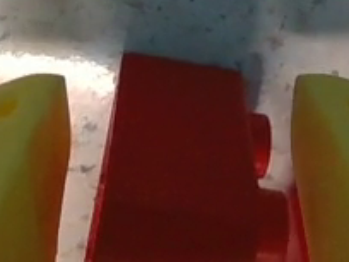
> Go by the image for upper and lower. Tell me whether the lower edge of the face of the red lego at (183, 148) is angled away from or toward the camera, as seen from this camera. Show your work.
Normal (right, down, forward): (0.12, -0.77, -0.63)
Result: toward
